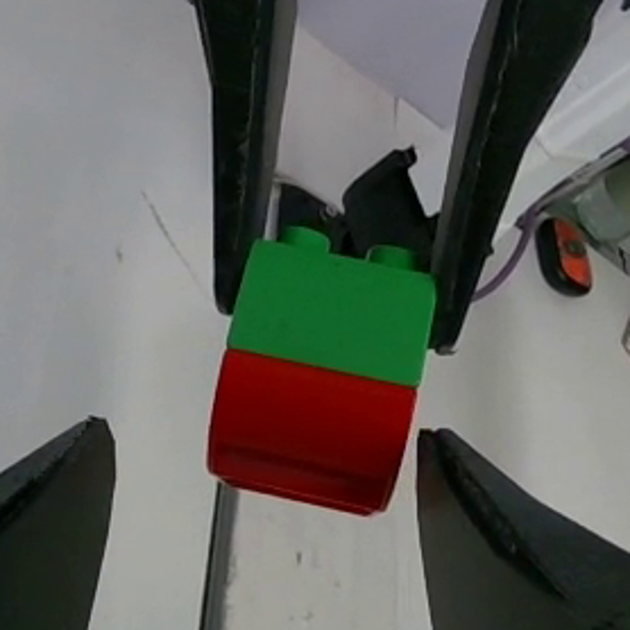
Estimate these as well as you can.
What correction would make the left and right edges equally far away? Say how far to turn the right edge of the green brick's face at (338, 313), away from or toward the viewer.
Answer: Turn it toward the viewer by 3 degrees
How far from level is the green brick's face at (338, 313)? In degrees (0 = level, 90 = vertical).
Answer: 43 degrees
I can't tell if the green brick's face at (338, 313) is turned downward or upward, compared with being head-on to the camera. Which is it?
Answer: Upward
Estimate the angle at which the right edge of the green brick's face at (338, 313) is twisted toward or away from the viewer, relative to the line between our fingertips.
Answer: Away from the viewer by 1 degree
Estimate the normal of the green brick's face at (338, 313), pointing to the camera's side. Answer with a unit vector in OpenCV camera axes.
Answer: [0.03, -0.24, -0.97]
